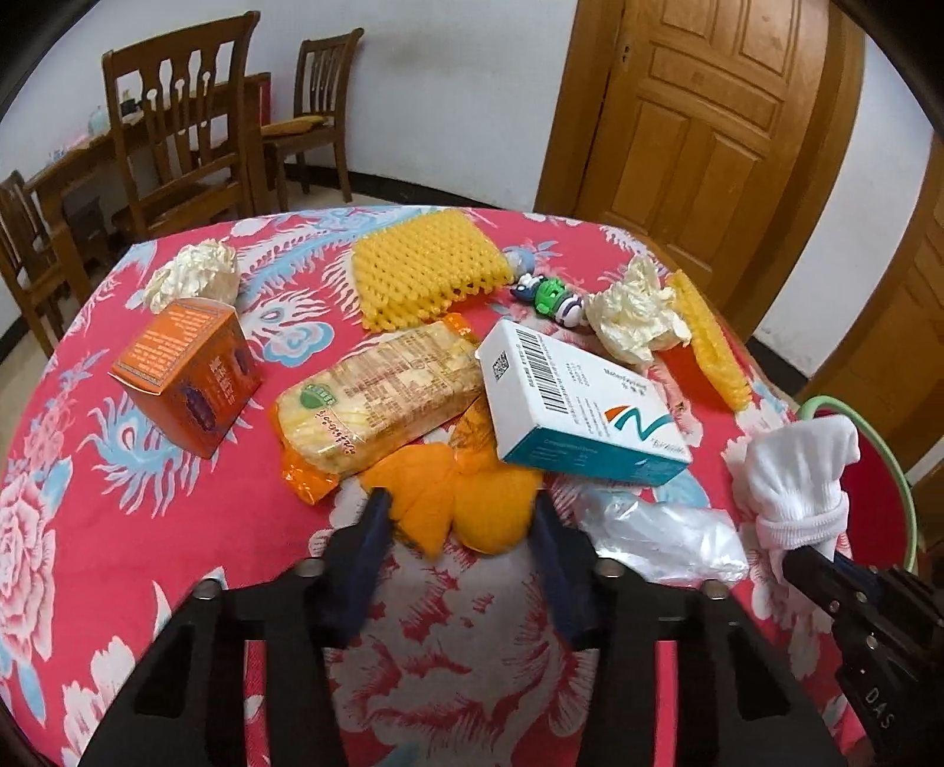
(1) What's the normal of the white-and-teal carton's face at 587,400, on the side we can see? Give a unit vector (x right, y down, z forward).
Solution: x=0.43, y=-0.66, z=-0.62
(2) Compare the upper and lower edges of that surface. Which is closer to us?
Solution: lower
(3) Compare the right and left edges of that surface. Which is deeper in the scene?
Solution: right
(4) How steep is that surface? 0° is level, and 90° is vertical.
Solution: 19 degrees
